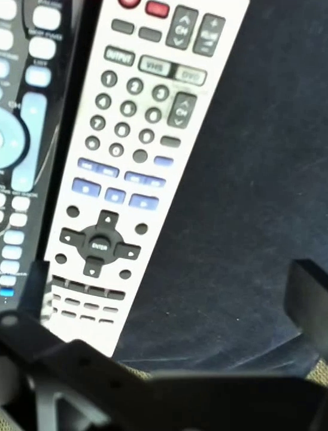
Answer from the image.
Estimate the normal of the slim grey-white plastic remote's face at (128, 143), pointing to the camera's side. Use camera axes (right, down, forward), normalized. (0.13, 0.53, -0.84)
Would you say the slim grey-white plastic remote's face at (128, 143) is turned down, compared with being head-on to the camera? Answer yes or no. yes
